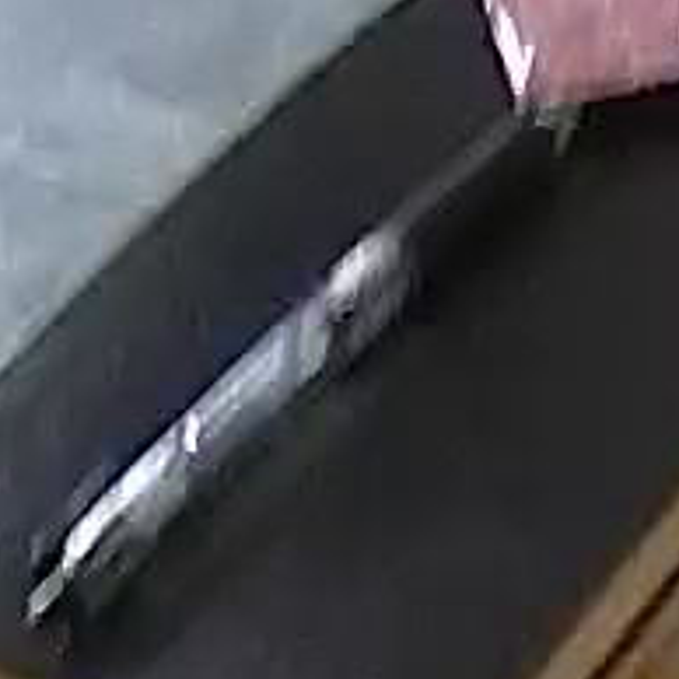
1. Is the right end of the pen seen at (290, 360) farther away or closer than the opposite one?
Farther away.
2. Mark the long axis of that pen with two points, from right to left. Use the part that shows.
(568, 111) and (29, 625)
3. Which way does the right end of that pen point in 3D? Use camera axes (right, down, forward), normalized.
x=0.64, y=-0.56, z=0.53
